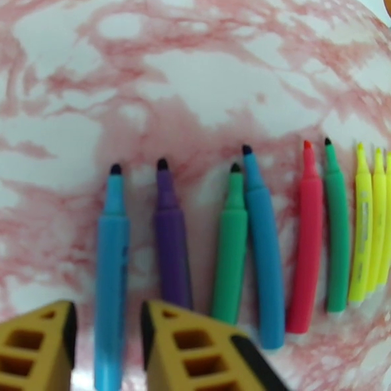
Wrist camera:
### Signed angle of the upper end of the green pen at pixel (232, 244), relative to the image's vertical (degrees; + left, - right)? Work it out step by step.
Ends: upper (235, 163); lower (222, 323)
Result: -5

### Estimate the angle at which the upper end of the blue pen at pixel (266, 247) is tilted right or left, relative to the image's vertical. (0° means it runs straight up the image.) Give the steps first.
Ends: upper (245, 144); lower (271, 350)
Result: left by 7°

